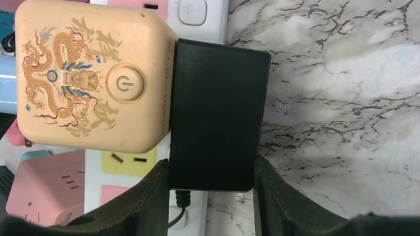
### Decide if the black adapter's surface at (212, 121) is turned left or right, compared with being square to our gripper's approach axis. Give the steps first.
Normal (right, down, forward): x=0.05, y=0.21, z=-0.98
Fingers: x=0.04, y=-0.73, z=0.68
Result: right

